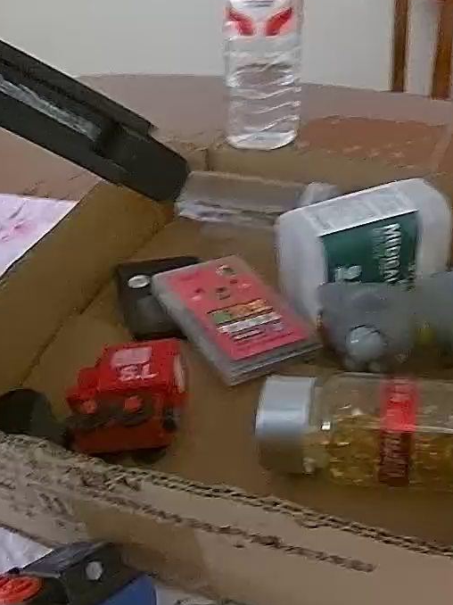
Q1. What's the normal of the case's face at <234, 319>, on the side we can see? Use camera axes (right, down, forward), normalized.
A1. (0.08, -0.81, -0.59)

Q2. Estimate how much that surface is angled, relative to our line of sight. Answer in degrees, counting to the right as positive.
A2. 8

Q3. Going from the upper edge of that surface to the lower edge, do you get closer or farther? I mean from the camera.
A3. closer

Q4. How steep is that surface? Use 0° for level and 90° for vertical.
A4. 11°

